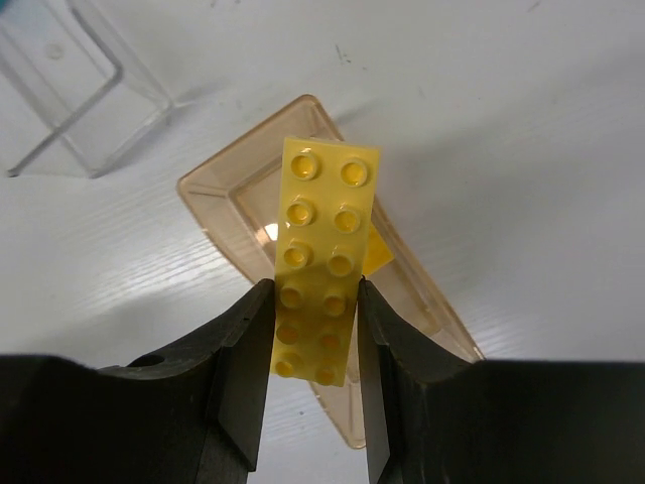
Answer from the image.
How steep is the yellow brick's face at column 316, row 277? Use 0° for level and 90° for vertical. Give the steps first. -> Normal (right, down, forward): (-0.06, 0.27, -0.96)
Up: (-0.05, 0.07, -1.00)
Result: 11°
